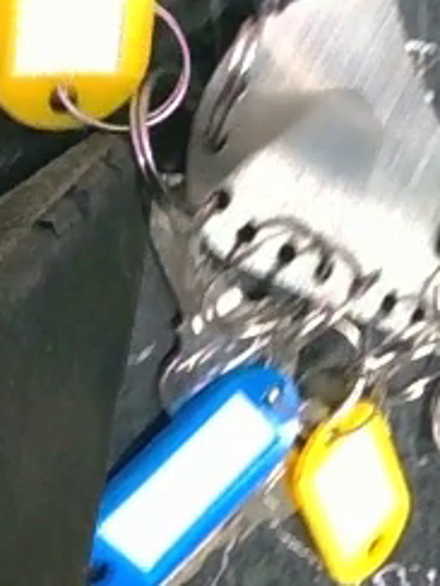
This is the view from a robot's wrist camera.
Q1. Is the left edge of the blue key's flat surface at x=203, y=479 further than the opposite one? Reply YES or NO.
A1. NO

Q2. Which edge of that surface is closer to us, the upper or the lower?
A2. Upper

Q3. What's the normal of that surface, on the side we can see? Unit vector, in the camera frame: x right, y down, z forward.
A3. [0.51, 0.41, -0.76]

